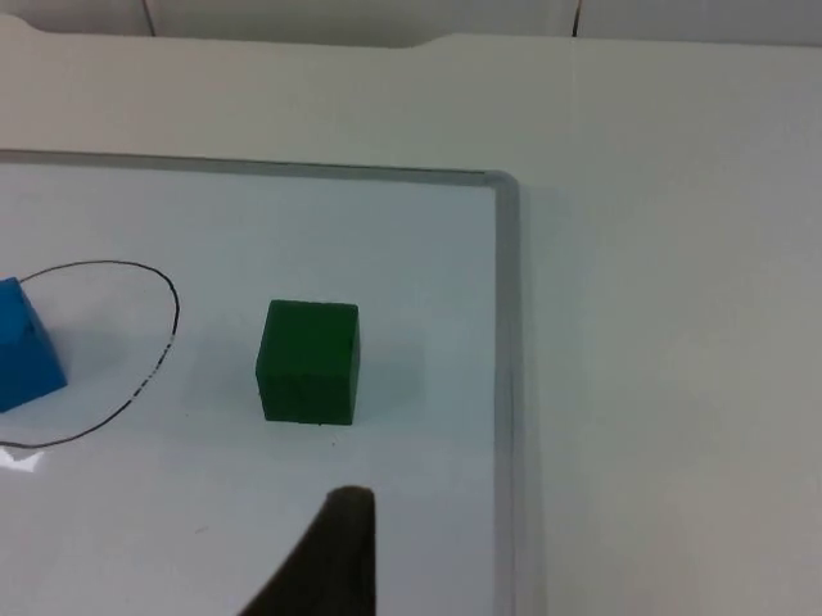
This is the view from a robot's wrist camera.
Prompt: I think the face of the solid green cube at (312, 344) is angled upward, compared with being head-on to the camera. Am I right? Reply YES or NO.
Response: YES

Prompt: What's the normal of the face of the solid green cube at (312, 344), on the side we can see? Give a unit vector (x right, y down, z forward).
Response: (0.02, -0.64, -0.77)

